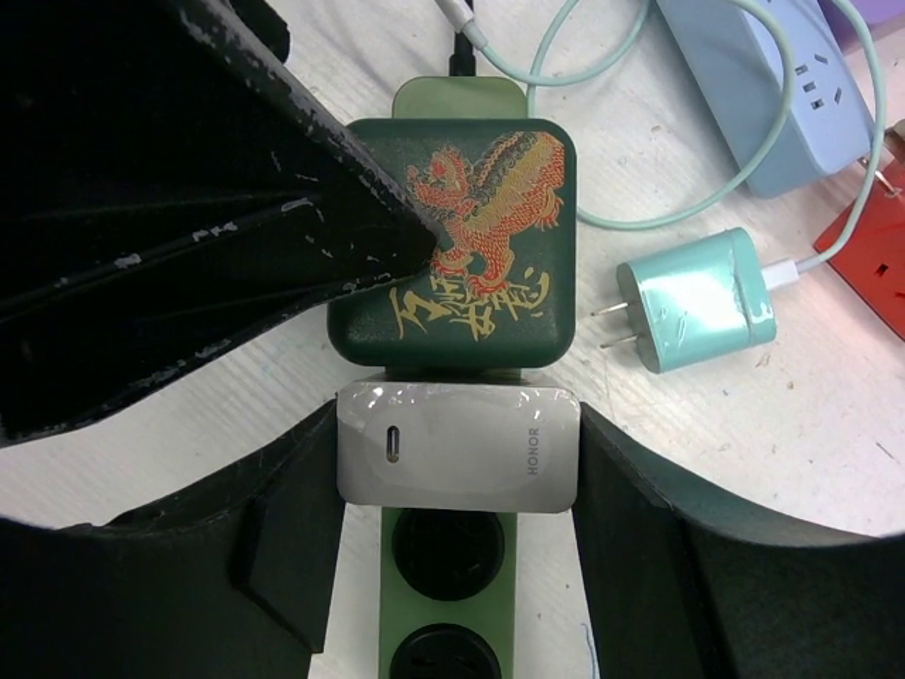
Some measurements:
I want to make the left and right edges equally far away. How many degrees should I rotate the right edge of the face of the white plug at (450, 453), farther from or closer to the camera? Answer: turn it 7° farther from the camera
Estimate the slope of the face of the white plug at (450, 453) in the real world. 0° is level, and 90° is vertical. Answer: 9°
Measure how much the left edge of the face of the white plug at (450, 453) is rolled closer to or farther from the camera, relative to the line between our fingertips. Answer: 5° farther
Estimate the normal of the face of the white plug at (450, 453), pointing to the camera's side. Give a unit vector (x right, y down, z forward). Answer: (-0.11, 0.01, -0.99)
